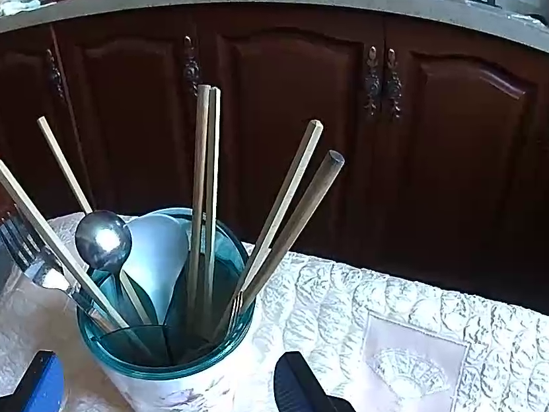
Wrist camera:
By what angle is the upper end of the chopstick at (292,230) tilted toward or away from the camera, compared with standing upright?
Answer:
3° toward
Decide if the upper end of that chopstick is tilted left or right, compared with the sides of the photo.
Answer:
Right
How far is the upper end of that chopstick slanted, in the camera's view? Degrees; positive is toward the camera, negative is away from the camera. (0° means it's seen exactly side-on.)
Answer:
37
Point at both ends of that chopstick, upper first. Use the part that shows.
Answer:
(339,153) and (242,307)
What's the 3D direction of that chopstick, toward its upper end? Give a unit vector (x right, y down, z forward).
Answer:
(0.41, -0.72, -0.55)
